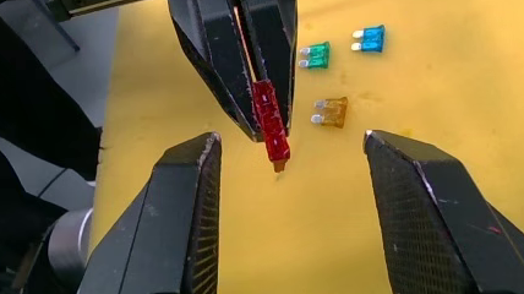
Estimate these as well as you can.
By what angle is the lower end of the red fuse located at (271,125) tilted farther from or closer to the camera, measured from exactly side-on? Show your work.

Ends: lower (284,171); upper (259,81)
Axis, upper to lower (right, down, forward): x=0.25, y=0.95, z=-0.19
Result: Closer to the camera by 13°.

